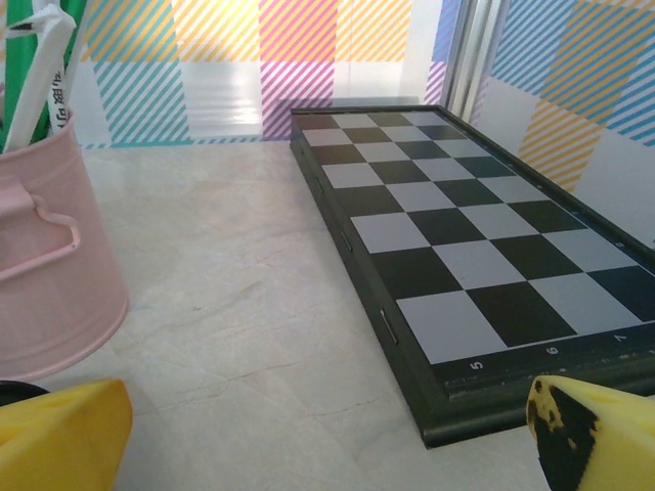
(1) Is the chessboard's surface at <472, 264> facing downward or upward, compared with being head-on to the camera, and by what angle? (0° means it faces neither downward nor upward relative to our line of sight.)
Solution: upward by 54°
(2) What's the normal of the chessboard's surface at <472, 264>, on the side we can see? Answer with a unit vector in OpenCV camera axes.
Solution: (0.06, -0.80, -0.59)
